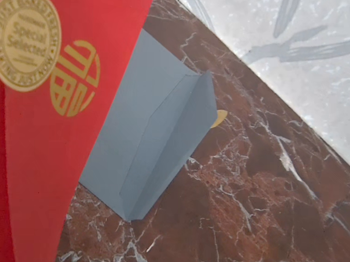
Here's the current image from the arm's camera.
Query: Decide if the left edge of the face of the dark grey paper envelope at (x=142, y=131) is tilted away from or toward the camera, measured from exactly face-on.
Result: Toward the camera
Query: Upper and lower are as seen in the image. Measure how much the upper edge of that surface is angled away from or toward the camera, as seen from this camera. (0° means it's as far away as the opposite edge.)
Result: Away from the camera by 33°
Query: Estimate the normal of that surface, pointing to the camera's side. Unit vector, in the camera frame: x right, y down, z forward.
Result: x=0.52, y=-0.49, z=-0.70
